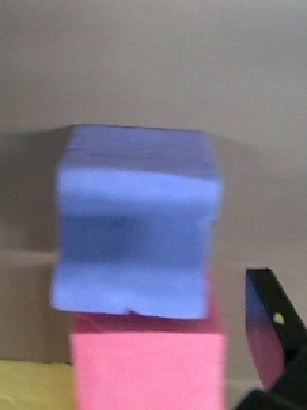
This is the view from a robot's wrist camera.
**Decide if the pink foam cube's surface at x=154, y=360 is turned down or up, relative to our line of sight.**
Down

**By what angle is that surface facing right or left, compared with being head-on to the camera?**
1° left

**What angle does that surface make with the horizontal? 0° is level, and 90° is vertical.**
2°

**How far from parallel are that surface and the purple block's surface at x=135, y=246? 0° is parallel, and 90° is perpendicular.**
1°

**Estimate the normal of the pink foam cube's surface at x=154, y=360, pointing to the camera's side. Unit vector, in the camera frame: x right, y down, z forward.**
[-0.01, 0.40, -0.92]

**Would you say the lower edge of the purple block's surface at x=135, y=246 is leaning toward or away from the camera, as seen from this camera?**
Away

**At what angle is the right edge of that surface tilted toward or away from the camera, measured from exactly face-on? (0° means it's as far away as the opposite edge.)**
2° toward

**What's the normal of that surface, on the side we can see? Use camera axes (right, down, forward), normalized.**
[0.01, 0.38, -0.92]

